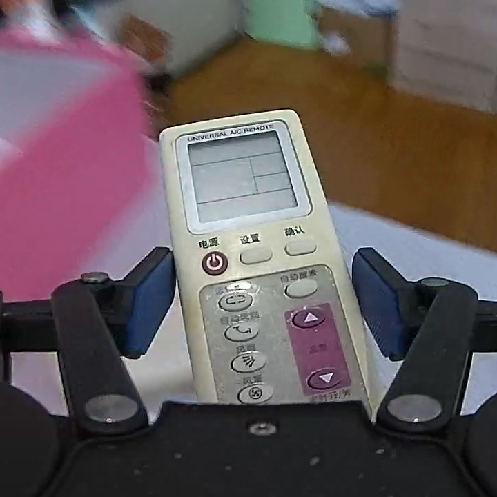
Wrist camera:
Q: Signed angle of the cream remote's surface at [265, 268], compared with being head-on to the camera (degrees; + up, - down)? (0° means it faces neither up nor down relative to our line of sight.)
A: 16
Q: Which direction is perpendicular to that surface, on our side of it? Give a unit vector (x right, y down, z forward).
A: [-0.05, -0.31, -0.95]
